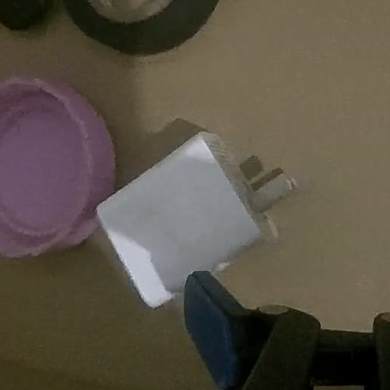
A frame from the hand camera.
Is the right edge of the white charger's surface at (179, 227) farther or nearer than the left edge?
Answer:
nearer
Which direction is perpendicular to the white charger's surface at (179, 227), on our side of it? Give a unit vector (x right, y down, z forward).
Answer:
(-0.29, -0.02, -0.96)
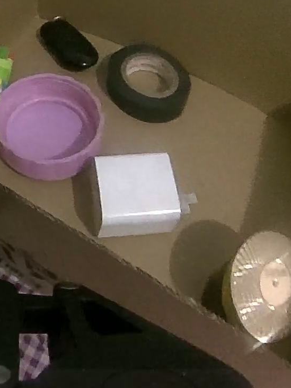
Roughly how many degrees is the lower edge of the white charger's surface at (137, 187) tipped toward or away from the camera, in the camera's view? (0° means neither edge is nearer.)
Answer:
toward by 29°
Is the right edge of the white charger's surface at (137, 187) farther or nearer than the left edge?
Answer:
farther
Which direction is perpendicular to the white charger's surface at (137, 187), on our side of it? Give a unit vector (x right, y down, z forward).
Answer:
(0.26, -0.45, -0.85)
